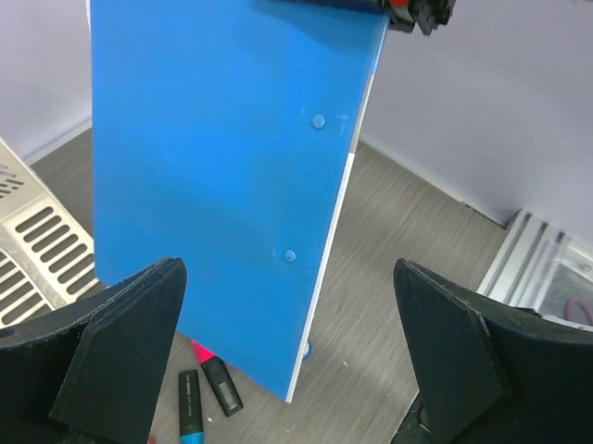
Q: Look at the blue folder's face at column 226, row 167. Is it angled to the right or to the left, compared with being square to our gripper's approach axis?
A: to the left
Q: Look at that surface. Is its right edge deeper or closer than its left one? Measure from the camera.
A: closer
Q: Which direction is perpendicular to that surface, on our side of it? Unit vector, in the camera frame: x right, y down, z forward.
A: [-0.47, 0.20, -0.86]
